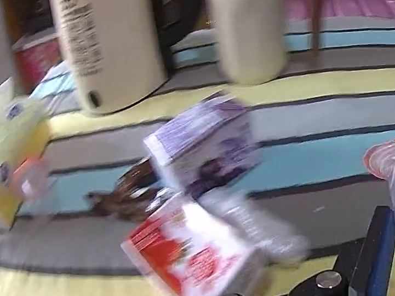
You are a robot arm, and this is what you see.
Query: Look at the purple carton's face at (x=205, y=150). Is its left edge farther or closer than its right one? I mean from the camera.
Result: Closer
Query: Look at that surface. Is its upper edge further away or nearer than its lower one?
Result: Nearer
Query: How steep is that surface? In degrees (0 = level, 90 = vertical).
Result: 90 degrees
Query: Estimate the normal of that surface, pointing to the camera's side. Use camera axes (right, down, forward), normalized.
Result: [0.53, 0.40, -0.75]
